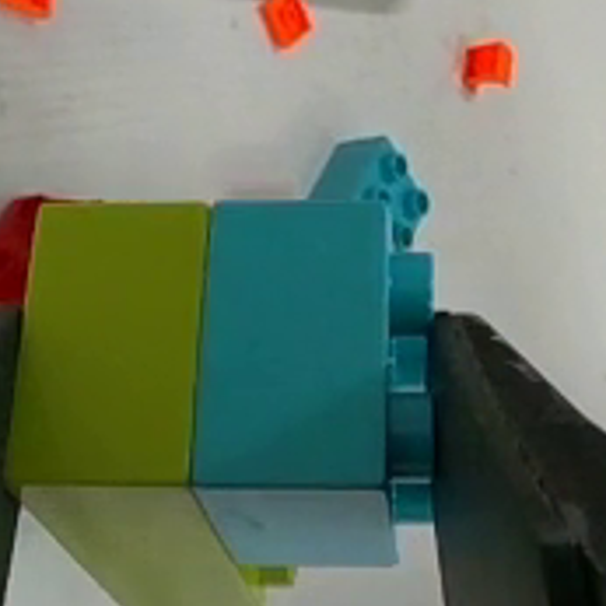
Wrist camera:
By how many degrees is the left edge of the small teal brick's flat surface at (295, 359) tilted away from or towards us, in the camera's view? Away by 6 degrees.
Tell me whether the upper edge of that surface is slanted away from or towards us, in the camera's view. Away.
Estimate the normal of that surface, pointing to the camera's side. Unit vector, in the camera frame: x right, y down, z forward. x=-0.08, y=-0.44, z=-0.89
